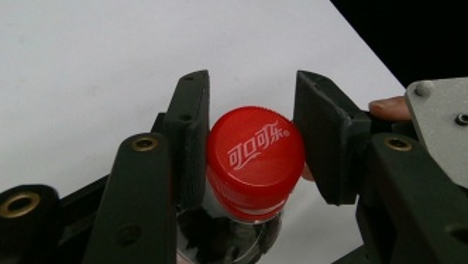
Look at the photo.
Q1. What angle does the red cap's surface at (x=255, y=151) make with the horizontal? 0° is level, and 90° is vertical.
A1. 16°.

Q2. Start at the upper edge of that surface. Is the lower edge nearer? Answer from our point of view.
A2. Yes.

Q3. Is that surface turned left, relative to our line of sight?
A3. No.

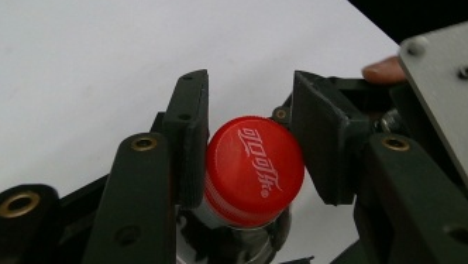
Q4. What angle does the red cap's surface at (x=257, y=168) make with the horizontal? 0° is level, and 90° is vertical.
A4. 9°.

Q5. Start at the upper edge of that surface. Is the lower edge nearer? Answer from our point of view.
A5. Yes.

